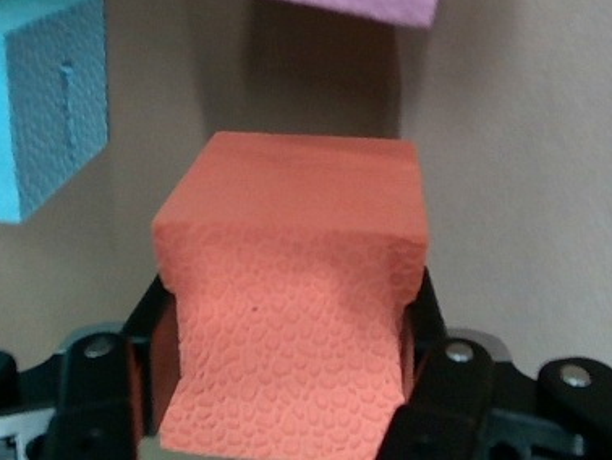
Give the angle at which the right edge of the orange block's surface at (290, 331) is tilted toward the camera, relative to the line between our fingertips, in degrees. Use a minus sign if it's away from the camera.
2
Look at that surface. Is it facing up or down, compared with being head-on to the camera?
Down
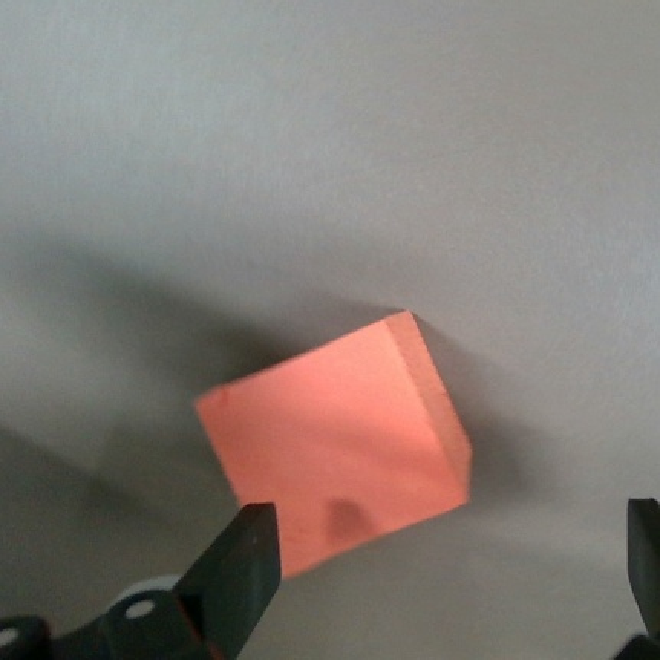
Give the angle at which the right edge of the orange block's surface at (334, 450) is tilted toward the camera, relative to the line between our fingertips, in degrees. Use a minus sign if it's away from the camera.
0
